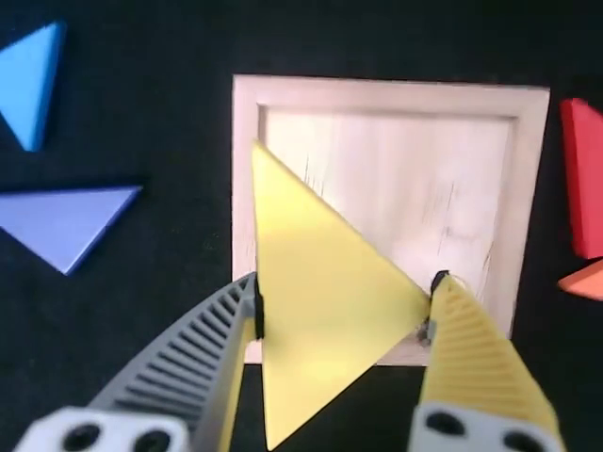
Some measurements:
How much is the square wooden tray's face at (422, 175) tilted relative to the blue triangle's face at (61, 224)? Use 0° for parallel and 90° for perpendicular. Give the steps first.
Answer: Normal (right, down, forward): [0.03, 0.27, -0.96]
Other normal: [0.06, 0.26, -0.96]
Result: 2 degrees
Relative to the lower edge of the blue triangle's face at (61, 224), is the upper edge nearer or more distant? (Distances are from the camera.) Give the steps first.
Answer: Normal (right, down, forward): [0.06, 0.26, -0.96]
Result: nearer
